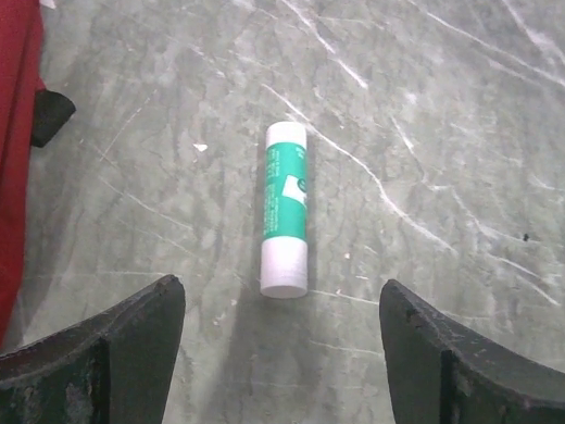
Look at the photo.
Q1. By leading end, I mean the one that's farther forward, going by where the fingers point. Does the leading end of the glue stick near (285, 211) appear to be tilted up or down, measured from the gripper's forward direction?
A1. Up.

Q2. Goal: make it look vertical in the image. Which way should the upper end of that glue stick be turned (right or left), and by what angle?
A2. Turn it left by 1 degree.

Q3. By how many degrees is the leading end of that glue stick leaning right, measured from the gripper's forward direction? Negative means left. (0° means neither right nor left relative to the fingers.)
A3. 0

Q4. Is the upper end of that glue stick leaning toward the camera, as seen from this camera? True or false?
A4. False.

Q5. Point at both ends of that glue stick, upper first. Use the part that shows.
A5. (286, 122) and (283, 298)

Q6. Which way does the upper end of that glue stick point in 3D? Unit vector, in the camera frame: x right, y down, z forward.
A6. [0.02, -0.91, 0.41]

